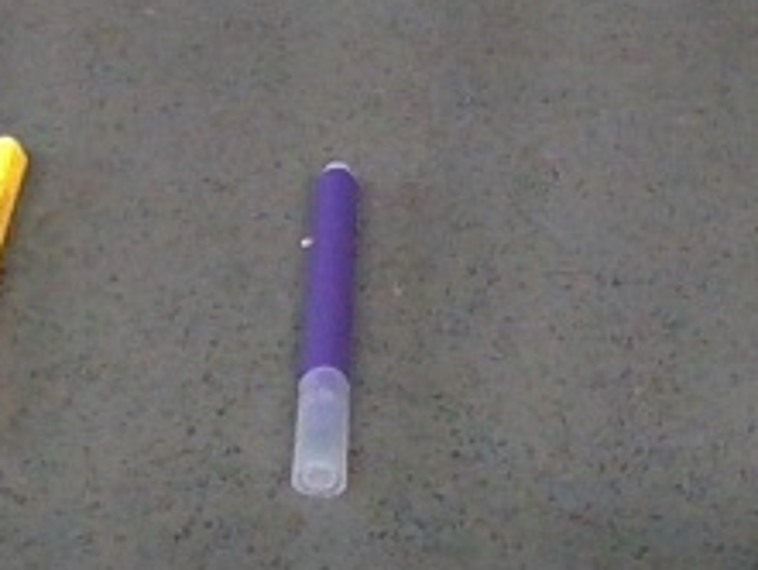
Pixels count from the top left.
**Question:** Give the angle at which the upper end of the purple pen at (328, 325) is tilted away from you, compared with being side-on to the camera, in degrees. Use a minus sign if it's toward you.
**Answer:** 42

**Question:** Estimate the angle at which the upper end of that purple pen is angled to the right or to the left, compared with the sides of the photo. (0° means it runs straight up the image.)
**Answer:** 3 deg to the right

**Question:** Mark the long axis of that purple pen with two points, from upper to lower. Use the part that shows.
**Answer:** (337, 162) and (317, 496)

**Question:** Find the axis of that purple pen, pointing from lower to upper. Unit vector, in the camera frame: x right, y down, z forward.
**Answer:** (0.02, -0.73, 0.68)

